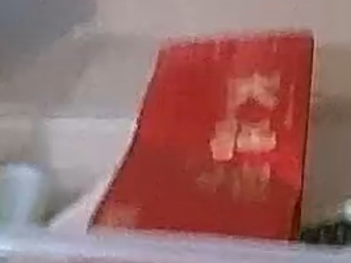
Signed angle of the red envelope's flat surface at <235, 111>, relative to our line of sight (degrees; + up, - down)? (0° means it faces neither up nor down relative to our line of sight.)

48

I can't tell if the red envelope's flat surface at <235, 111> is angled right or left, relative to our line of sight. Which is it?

left

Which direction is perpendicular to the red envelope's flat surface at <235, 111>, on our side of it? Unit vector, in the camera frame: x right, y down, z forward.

x=-0.29, y=-0.70, z=-0.65

